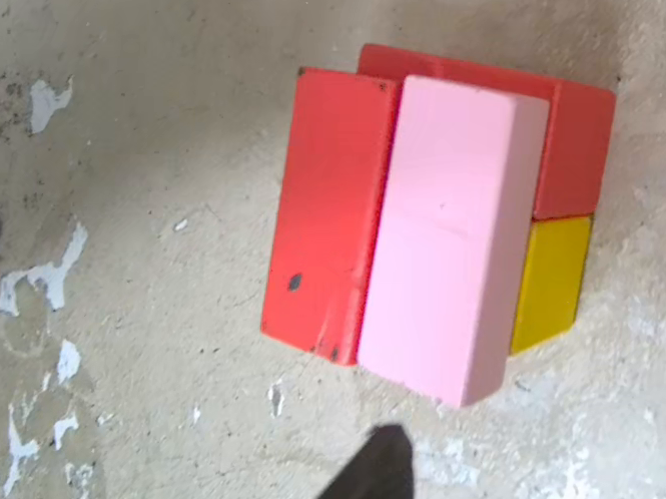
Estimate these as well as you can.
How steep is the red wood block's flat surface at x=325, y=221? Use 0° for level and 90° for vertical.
1°.

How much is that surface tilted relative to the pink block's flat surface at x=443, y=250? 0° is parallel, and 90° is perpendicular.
0°.

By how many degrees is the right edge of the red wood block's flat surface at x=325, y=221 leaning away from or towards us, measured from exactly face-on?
48° towards us.

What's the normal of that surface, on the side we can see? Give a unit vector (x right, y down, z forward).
(-0.73, 0.08, -0.68)

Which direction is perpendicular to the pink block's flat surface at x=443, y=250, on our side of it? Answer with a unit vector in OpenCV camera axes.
(-0.73, 0.08, -0.68)

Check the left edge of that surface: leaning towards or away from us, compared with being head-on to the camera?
Away from us.

